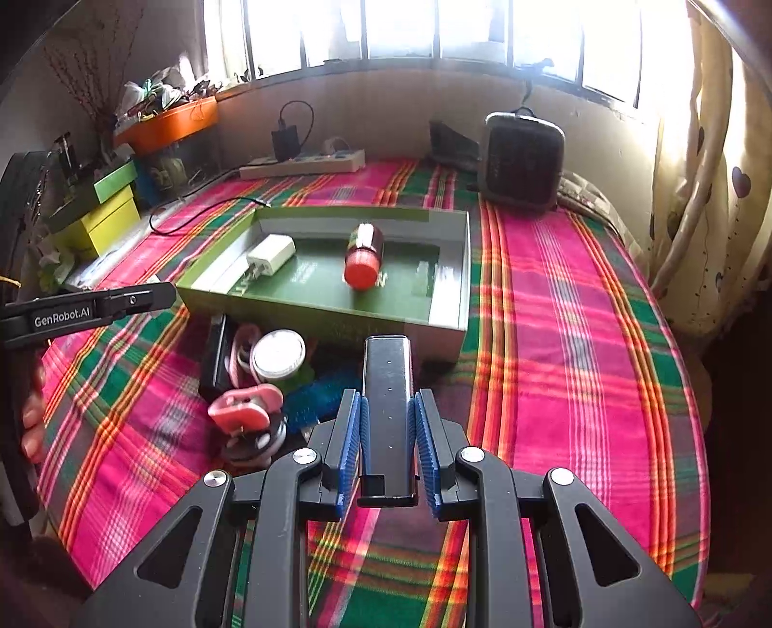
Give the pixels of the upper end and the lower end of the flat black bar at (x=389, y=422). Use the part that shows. (x=389, y=336) and (x=389, y=507)
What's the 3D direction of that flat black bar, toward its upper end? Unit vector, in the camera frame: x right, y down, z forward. (0.00, -0.77, 0.64)
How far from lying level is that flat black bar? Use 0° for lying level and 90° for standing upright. 5°.
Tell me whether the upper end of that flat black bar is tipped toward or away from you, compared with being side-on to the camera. Away.
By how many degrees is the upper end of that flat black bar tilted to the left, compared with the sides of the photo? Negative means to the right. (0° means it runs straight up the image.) 0
